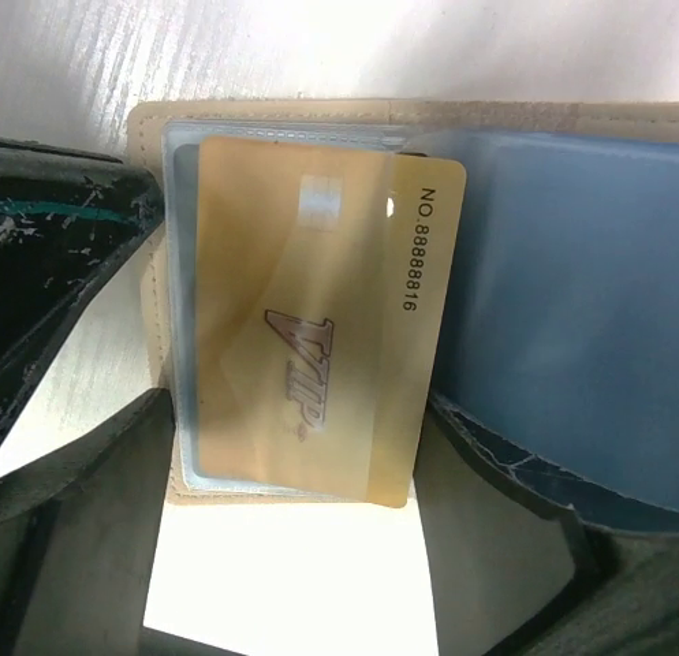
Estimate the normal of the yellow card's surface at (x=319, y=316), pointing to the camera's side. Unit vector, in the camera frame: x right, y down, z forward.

[0.08, 0.33, -0.94]

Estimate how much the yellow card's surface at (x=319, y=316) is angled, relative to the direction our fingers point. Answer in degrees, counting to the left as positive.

-1

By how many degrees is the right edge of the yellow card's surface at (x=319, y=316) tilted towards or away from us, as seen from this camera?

Away by 3 deg.

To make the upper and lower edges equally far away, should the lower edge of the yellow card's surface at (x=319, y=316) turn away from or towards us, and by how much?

Turn it towards us by 18 deg.

